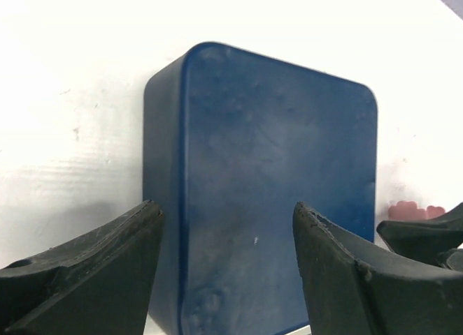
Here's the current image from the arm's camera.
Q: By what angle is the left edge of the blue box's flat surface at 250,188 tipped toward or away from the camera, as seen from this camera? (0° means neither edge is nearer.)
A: 37 deg toward
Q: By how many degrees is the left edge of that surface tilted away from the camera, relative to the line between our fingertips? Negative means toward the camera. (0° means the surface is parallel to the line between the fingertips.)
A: -35
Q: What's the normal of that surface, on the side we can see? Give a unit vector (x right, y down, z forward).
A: x=0.55, y=-0.03, z=-0.83
